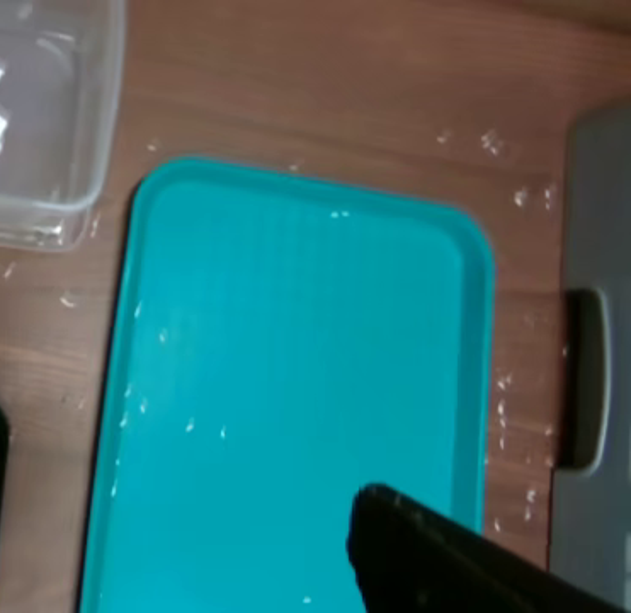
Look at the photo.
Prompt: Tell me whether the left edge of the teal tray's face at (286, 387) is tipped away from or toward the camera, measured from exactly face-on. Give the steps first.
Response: Normal (right, down, forward): x=0.51, y=-0.11, z=-0.86
Result: toward the camera

